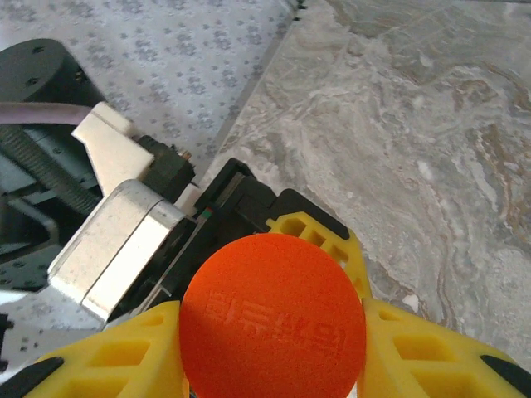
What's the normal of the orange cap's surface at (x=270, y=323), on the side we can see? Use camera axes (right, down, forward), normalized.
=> (-0.08, -0.22, -0.97)
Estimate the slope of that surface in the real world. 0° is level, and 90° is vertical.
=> 35°.
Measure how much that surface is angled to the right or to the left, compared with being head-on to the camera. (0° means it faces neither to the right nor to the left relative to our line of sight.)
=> 4° left.
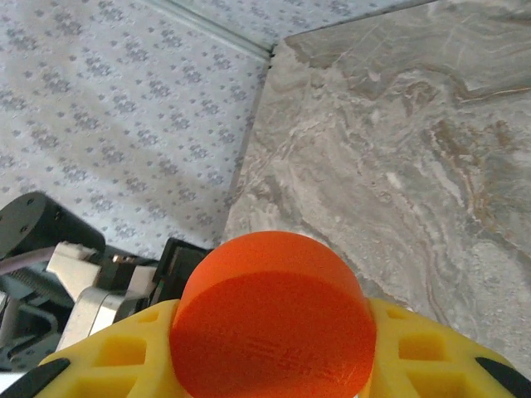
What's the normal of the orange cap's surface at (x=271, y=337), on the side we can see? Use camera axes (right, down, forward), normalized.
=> (0.00, 0.32, -0.95)
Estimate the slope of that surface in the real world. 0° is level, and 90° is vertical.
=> 62°.
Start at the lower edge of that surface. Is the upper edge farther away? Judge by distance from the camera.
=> No.
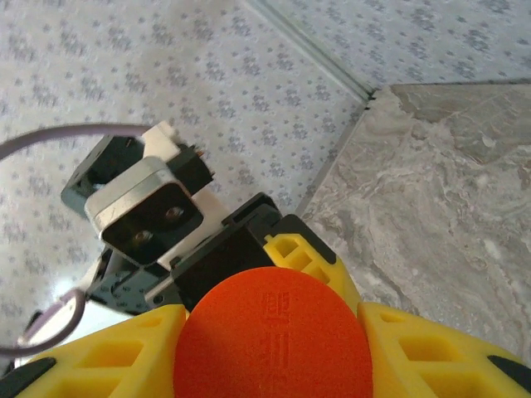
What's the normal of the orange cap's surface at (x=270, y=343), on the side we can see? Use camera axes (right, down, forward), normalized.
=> (-0.04, -0.46, -0.89)
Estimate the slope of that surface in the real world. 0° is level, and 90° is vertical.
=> 52°.
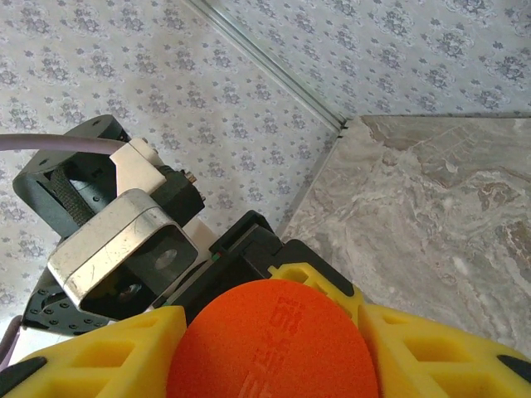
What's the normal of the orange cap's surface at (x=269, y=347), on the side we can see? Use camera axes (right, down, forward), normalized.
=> (-0.06, -0.61, -0.79)
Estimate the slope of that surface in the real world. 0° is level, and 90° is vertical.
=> 46°.
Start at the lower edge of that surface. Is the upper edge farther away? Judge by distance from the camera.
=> Yes.
